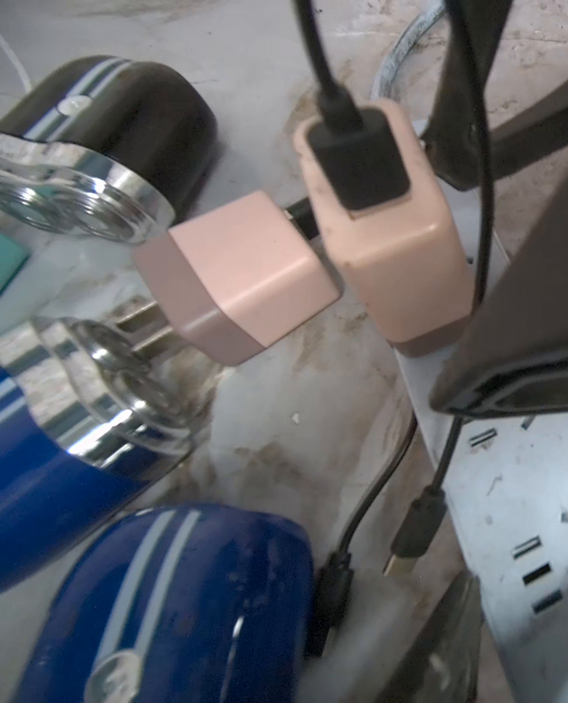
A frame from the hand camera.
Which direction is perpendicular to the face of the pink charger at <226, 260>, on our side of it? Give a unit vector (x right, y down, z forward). [-0.42, -0.44, -0.79]
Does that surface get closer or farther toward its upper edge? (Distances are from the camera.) farther
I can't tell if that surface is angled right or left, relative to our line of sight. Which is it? left
